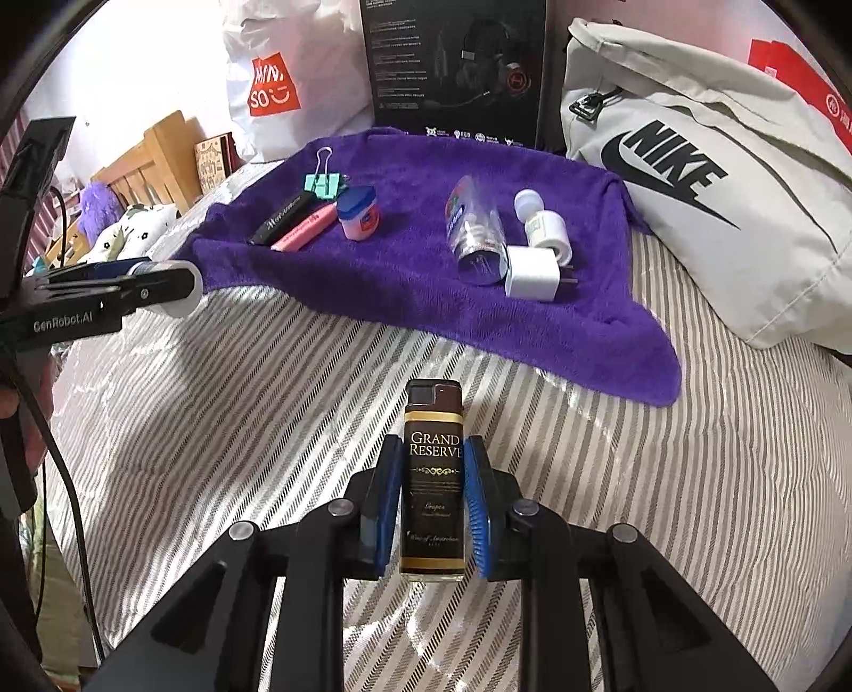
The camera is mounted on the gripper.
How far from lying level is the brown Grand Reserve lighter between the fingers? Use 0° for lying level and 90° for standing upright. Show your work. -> Ends: lower (x=432, y=581); upper (x=434, y=379)
Axis, upper to lower (right, down, forward): x=-0.02, y=0.85, z=-0.53
Up: x=-0.07, y=-0.57, z=-0.82
Result: 3°
